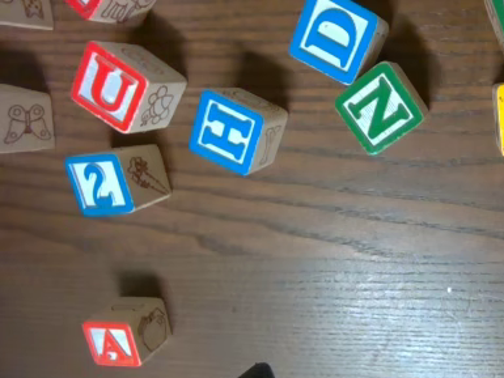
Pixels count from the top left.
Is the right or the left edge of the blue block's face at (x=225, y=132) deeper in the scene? The left edge
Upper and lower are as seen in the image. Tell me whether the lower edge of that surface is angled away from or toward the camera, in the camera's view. Away from the camera
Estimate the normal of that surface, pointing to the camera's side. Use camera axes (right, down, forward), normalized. [-0.44, 0.25, -0.86]
